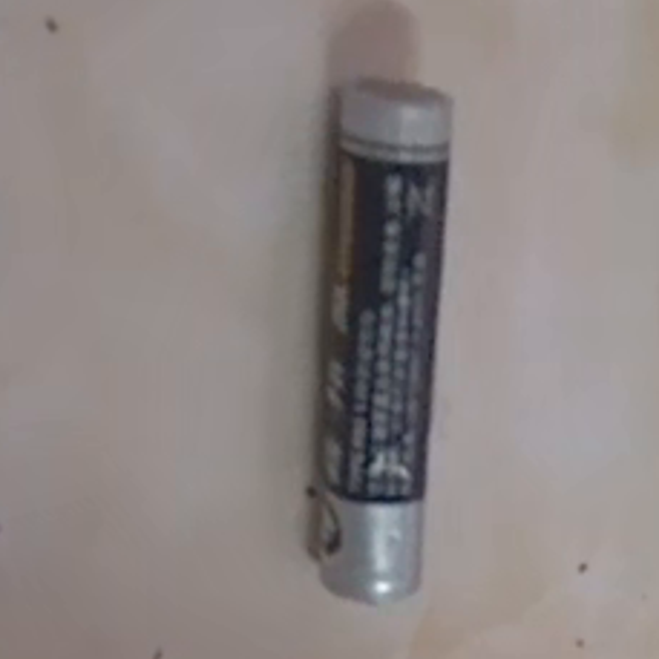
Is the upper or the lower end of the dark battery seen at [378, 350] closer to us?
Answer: the upper end
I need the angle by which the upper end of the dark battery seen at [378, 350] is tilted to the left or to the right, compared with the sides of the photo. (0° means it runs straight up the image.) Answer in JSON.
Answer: {"direction": "right", "degrees": 4}
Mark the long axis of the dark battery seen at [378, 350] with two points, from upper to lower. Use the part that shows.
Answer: [395, 83] and [363, 601]
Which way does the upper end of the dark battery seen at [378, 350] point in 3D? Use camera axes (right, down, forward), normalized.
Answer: x=0.07, y=-0.96, z=-0.25
